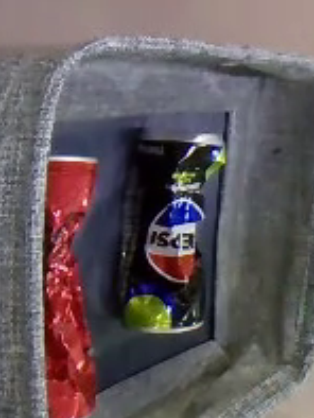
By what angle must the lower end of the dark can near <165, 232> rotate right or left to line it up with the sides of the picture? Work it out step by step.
Ends: lower <160, 332>; upper <174, 133>
Result: turn it right by 4 degrees
